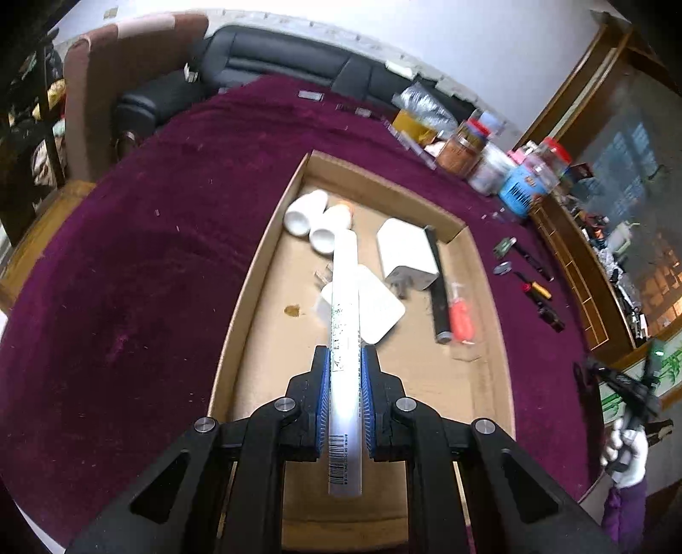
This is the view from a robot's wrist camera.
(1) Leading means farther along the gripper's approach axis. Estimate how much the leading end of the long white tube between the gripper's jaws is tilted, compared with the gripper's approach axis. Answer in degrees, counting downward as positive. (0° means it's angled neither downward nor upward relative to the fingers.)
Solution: -43
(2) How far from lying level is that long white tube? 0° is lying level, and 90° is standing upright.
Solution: 3 degrees
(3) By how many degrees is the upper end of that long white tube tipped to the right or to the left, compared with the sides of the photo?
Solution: 0 degrees
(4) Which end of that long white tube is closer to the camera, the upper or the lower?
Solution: the lower end
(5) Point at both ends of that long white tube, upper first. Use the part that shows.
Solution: 344,227 and 345,496
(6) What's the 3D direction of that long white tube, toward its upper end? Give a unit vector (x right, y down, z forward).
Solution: (0.00, -0.83, 0.56)
